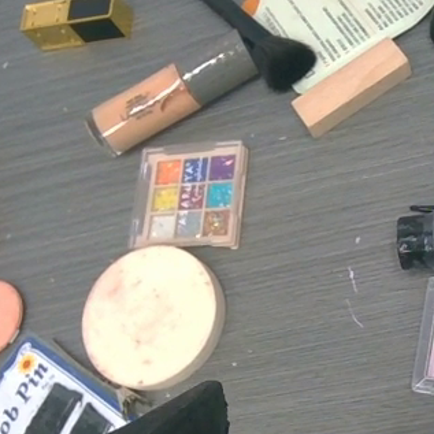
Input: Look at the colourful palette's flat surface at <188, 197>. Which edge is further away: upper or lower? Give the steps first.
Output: Normal (right, down, forward): [-0.46, -0.40, -0.79]
Result: Upper.
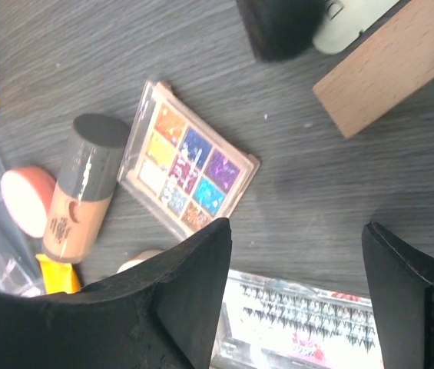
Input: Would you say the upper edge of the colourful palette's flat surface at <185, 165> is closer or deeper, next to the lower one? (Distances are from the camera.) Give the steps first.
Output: Normal (right, down, forward): [-0.61, 0.32, -0.73]
Result: Closer.
